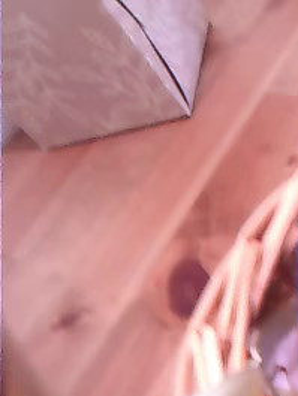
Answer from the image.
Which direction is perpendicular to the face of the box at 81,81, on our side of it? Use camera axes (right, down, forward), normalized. (-0.19, 0.76, -0.62)
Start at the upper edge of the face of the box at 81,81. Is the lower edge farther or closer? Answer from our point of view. Farther
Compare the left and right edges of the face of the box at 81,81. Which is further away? The left edge
